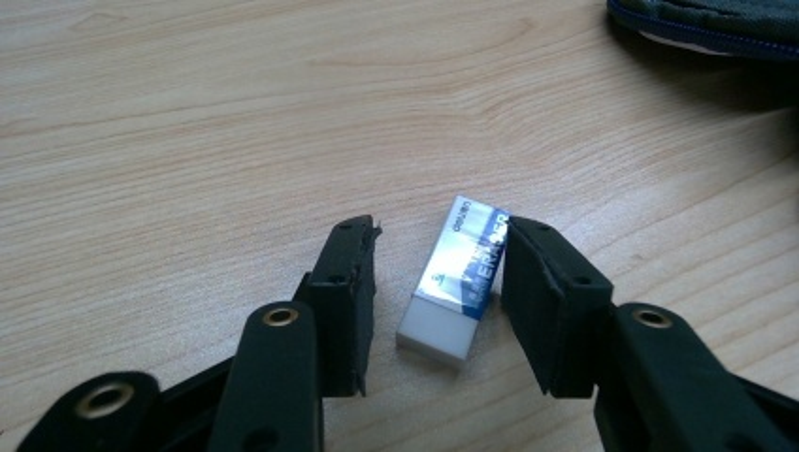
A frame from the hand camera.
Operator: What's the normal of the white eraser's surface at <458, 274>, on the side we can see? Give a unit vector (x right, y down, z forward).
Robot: (0.06, -0.51, -0.86)
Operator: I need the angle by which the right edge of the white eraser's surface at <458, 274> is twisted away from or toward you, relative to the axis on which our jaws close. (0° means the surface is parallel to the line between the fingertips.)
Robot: 3° away
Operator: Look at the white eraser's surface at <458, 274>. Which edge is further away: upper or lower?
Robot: upper
